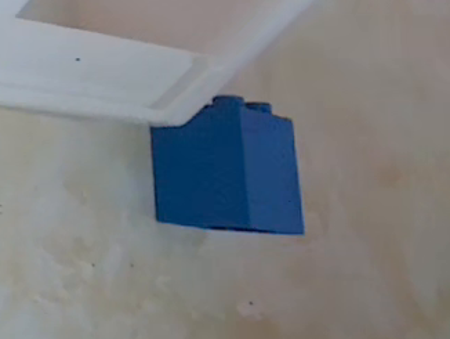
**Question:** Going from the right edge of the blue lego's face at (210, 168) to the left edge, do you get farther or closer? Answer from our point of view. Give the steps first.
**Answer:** Normal (right, down, forward): (-0.50, -0.02, -0.86)
Result: farther

